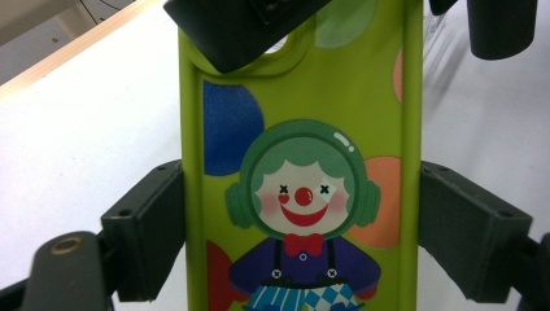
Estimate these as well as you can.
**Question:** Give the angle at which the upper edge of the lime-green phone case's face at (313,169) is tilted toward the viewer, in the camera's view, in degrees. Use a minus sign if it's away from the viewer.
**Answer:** 6

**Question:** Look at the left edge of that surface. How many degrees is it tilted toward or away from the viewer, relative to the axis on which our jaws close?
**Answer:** 0°

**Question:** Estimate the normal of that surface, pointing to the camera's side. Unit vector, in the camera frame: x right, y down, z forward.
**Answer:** x=-0.01, y=0.06, z=-1.00

